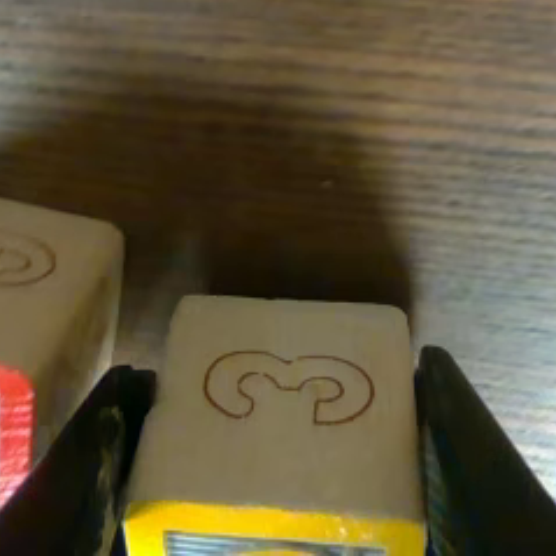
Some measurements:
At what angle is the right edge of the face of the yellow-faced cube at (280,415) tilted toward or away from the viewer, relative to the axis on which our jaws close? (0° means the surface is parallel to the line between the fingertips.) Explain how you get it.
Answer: Normal (right, down, forward): (0.01, -0.72, -0.69)
Line between the fingertips: (1.00, 0.01, 0.02)
Result: 1° toward
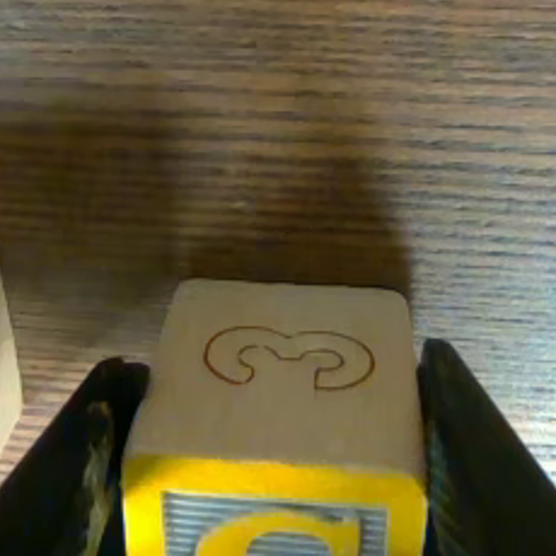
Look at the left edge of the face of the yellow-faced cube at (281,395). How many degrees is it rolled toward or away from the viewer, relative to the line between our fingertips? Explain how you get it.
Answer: Normal (right, down, forward): (0.00, -0.80, -0.60)
Line between the fingertips: (1.00, 0.01, 0.03)
Result: 1° away
